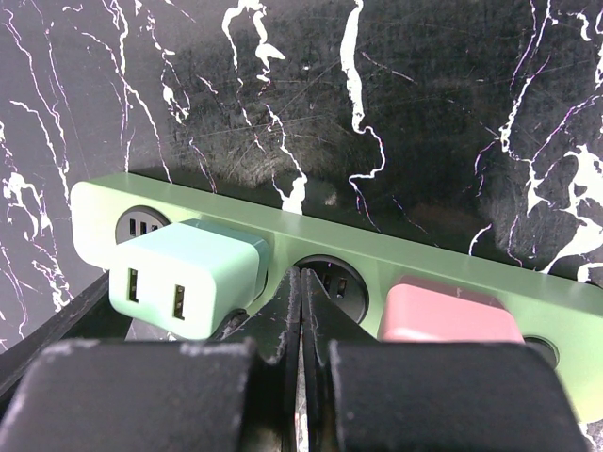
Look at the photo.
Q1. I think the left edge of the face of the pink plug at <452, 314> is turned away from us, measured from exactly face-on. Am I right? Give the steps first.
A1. Normal (right, down, forward): (0.14, -0.91, -0.39)
Result: nope

